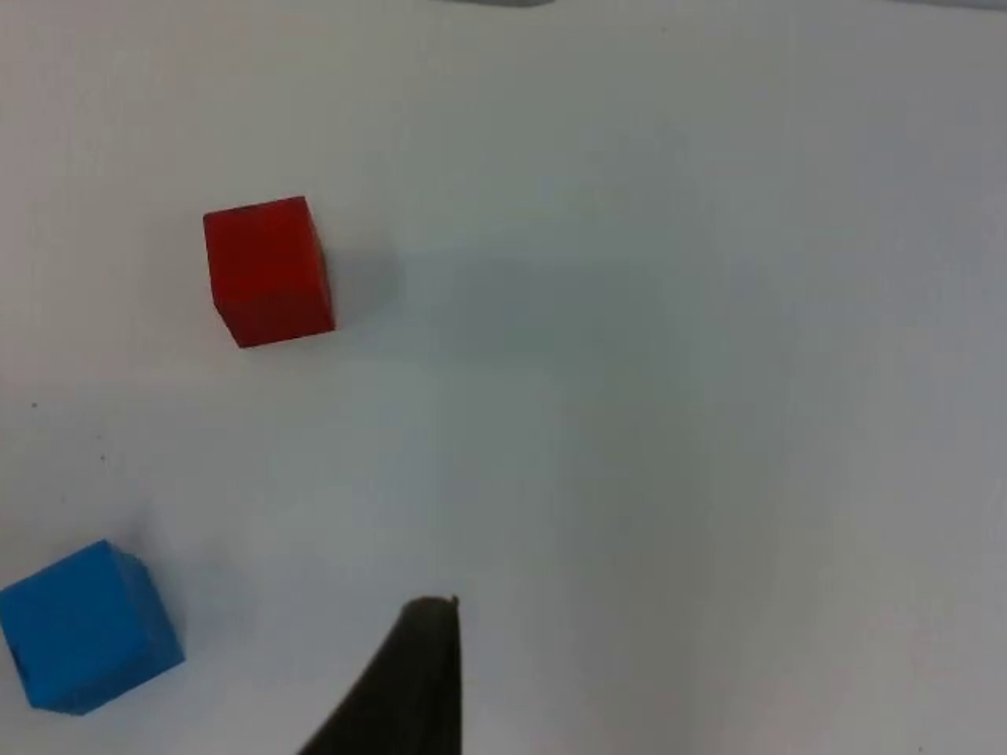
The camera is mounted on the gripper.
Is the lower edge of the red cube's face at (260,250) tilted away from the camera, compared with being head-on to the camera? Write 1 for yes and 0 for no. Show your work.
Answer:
Normal (right, down, forward): (0.01, -0.37, -0.93)
Result: 0
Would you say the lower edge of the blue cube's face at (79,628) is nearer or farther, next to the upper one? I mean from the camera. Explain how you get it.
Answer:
Normal (right, down, forward): (0.01, -0.41, -0.91)
Result: nearer
